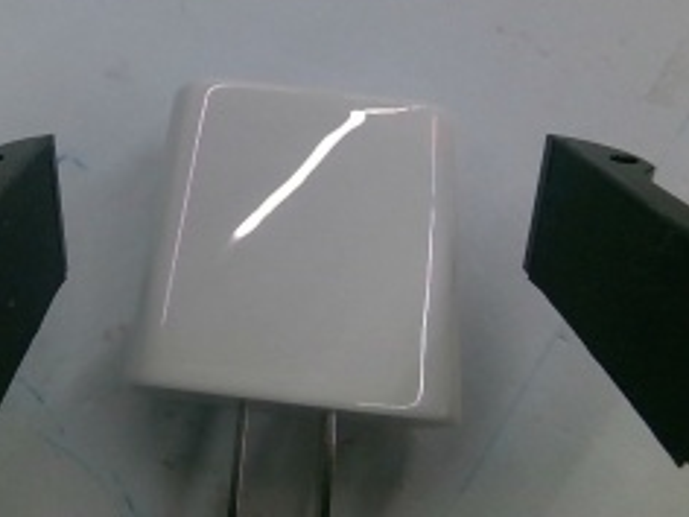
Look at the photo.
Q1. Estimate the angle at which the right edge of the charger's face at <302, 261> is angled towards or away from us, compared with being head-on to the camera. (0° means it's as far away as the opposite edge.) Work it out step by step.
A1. Normal (right, down, forward): x=0.17, y=-0.24, z=-0.96
Result: away from us by 6 degrees

